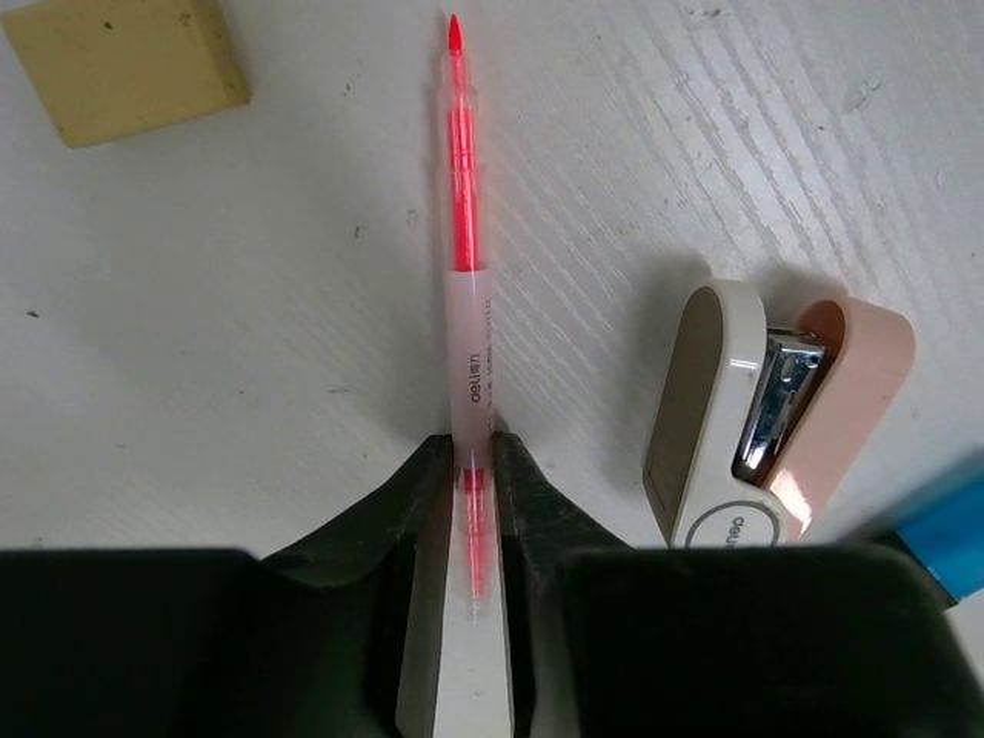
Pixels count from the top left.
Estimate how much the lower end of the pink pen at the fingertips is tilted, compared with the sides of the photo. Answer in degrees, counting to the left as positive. -2
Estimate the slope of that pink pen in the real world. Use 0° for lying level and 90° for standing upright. 2°
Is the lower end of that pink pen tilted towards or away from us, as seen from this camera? away from us
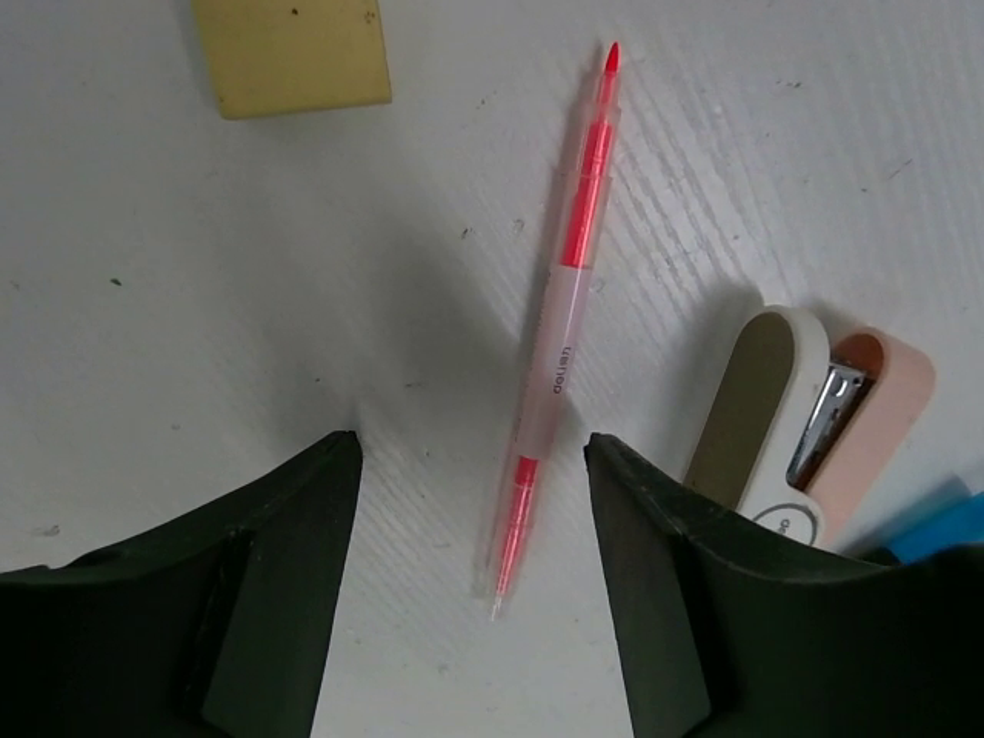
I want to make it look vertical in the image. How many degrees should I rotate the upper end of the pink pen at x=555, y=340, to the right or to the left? turn it 13° to the left
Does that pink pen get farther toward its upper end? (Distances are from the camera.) no
